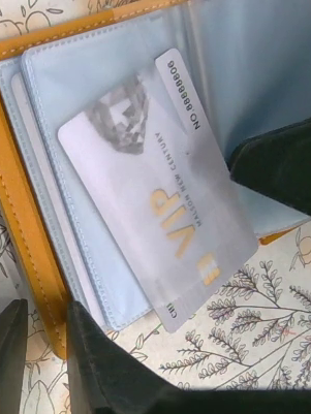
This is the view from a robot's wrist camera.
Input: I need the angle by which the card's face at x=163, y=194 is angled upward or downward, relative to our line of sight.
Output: Down by 4°
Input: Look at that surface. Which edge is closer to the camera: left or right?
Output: Left
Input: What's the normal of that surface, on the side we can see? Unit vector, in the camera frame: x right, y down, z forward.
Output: [0.63, 0.07, -0.78]
